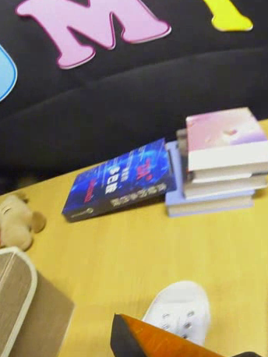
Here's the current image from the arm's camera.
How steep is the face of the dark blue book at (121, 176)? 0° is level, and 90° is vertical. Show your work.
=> Normal (right, down, forward): x=-0.47, y=-0.73, z=-0.49
Up: x=-0.35, y=-0.77, z=-0.53
Result: 7°
